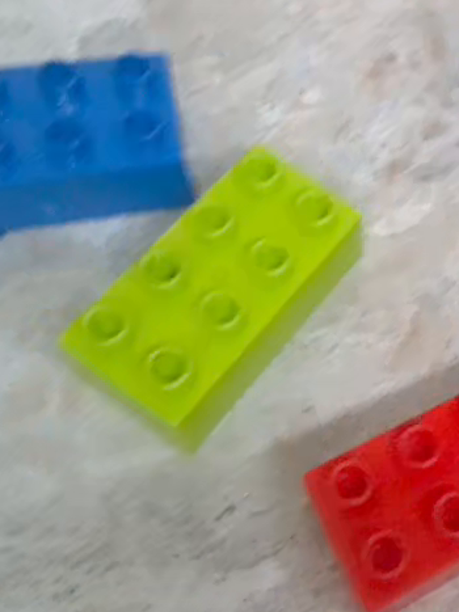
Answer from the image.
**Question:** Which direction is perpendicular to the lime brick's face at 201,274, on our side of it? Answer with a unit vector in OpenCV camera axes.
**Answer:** (-0.10, -0.43, -0.90)

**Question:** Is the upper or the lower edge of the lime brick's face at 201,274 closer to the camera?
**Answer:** lower

